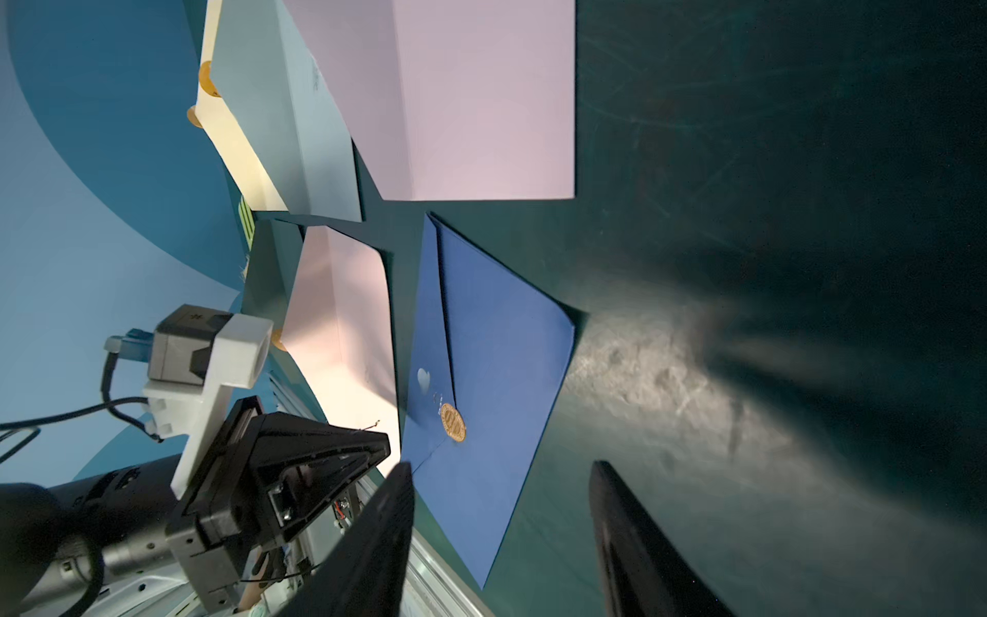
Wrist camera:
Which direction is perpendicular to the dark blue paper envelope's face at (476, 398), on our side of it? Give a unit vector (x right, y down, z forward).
[-0.70, 0.26, -0.66]
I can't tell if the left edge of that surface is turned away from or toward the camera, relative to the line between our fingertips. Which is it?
Away.
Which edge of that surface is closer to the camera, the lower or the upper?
Upper.
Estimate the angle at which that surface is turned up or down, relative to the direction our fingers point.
Up by 8°.
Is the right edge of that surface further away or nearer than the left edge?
Nearer.
